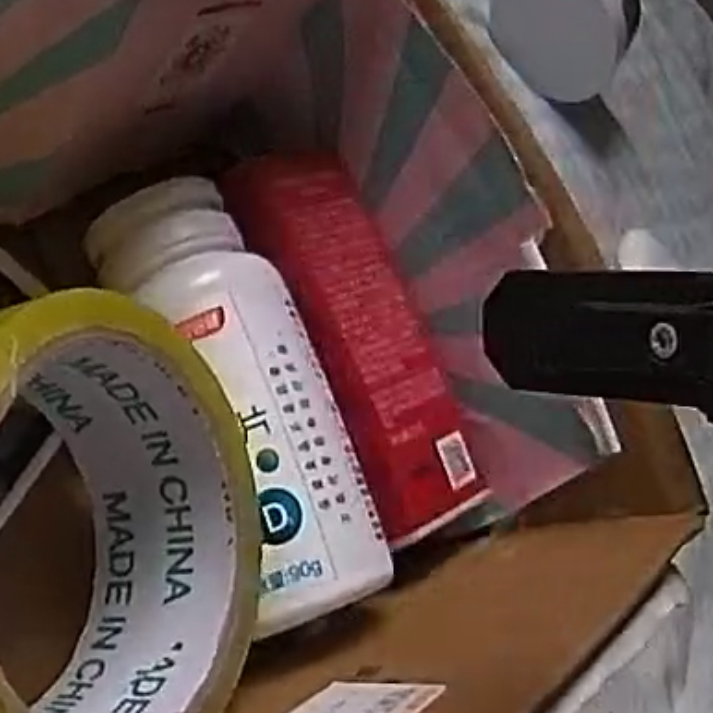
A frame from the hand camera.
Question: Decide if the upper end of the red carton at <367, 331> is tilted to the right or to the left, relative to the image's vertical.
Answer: to the left

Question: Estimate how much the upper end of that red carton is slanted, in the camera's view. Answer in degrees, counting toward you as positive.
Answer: -2

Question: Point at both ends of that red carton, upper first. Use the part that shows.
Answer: <267, 146> and <451, 524>

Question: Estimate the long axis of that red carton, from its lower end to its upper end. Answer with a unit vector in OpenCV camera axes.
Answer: (-0.46, -0.89, 0.02)

